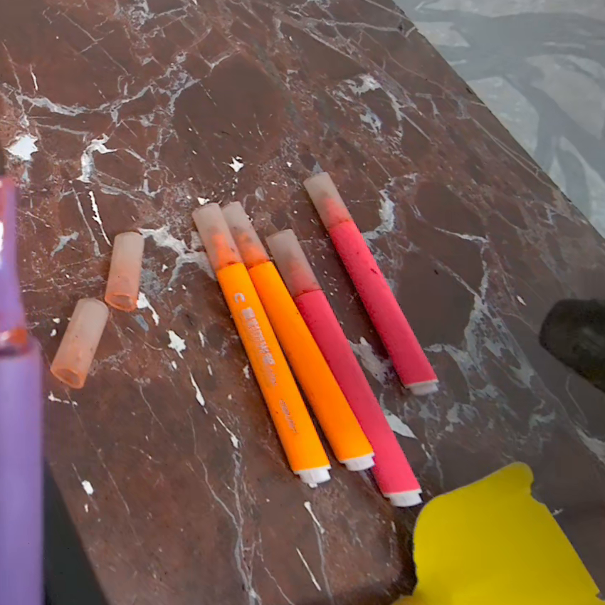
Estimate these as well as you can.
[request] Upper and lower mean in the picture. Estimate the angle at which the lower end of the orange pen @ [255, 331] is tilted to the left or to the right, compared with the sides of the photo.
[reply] 23 deg to the right
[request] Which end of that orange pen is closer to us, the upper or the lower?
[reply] the lower end
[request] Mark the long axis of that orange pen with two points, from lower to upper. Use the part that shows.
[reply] [319, 485] and [202, 205]
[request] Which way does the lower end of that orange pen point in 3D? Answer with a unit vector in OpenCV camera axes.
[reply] (0.36, 0.92, -0.17)
